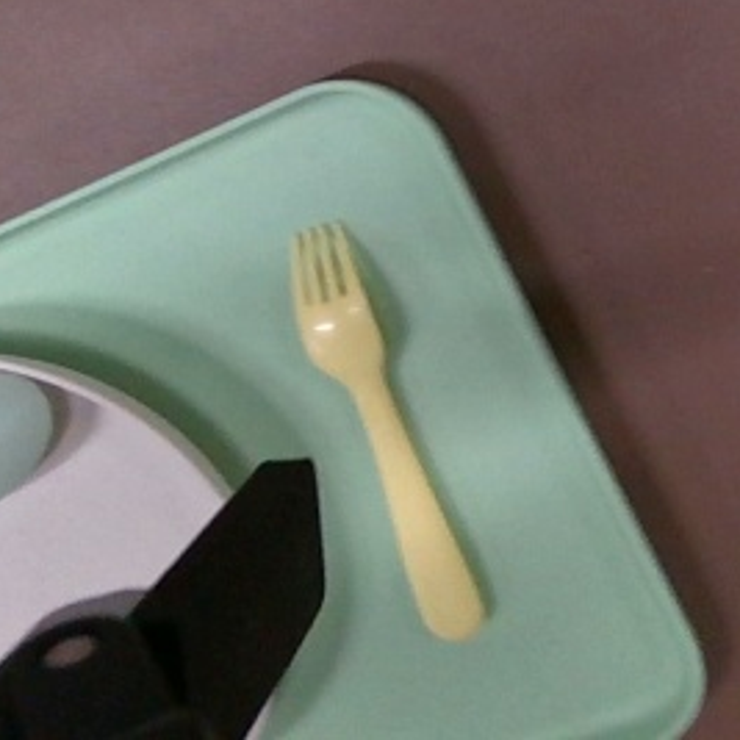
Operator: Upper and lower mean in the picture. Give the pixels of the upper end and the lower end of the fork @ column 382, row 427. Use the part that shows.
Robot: column 304, row 230 and column 466, row 637
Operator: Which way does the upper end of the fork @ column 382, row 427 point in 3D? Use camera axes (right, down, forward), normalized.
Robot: [-0.36, -0.87, -0.34]
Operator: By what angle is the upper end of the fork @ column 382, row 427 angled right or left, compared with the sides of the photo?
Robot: Left by 22°
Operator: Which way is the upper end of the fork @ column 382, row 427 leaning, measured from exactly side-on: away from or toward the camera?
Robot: Toward the camera
